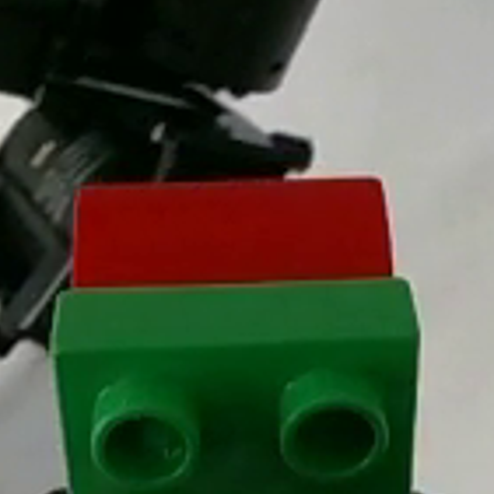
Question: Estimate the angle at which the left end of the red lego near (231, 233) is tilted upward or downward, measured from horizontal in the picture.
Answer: Downward by 2°

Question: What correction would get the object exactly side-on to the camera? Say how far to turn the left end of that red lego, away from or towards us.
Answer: 0°

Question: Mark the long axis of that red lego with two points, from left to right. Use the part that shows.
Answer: (69, 238) and (390, 229)

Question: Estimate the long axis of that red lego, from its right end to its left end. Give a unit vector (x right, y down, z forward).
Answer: [-1.00, 0.03, -0.01]

